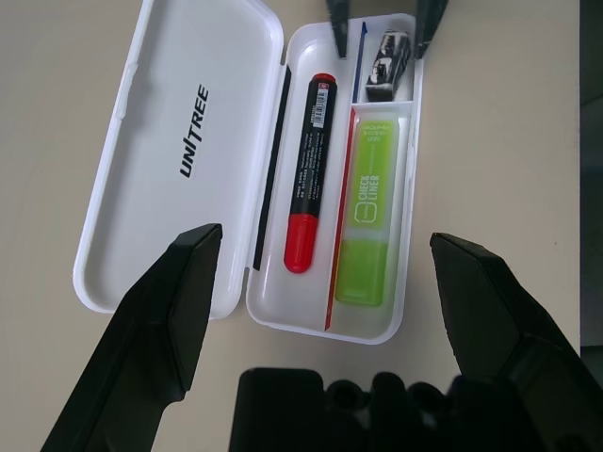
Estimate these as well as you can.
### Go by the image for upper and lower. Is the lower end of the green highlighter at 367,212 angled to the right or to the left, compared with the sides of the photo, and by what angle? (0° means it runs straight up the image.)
6 degrees left

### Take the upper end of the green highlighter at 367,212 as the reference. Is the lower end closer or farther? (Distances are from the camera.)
Closer

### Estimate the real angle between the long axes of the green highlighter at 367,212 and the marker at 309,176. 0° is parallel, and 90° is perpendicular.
1 degree

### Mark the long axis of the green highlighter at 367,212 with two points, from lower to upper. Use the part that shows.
356,304 and 377,118

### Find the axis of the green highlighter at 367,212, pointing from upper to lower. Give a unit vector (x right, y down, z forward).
x=-0.14, y=0.97, z=-0.19

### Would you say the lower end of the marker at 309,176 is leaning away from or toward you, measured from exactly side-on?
Toward

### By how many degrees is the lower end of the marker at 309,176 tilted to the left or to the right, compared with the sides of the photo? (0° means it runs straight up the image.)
9 degrees left

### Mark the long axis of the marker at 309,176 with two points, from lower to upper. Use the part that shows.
295,273 and 325,73

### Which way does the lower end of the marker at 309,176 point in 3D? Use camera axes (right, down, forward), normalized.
x=-0.15, y=0.97, z=-0.18

